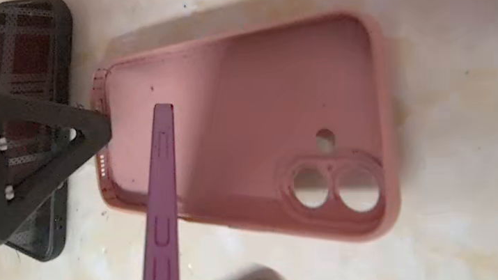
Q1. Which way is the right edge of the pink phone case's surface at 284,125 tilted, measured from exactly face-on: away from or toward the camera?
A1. Toward.

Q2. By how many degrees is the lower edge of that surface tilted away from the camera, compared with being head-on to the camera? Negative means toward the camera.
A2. 3

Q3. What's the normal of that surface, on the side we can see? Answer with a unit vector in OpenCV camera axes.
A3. (-0.49, 0.06, -0.87)

